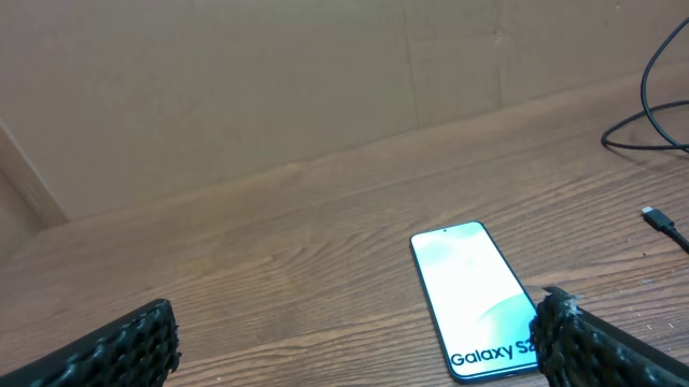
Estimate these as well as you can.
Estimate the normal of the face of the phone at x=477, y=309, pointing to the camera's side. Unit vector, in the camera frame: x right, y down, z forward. [-0.25, -0.83, -0.49]
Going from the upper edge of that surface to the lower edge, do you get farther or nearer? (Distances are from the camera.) Nearer
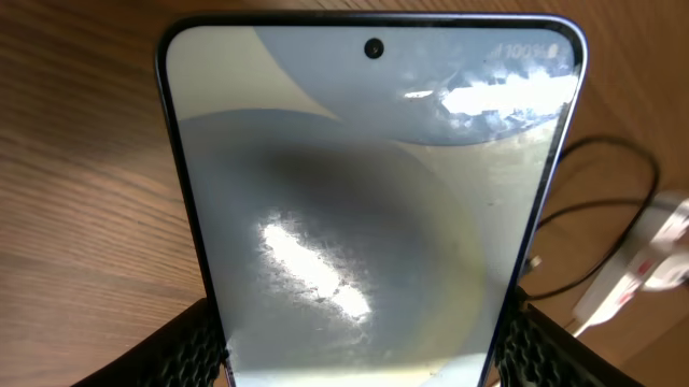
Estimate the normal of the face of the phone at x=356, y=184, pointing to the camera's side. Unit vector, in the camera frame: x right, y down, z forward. [-0.01, 0.44, -0.90]
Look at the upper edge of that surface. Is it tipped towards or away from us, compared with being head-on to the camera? Towards
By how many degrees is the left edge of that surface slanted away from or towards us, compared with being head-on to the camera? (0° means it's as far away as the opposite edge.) Towards by 2 deg
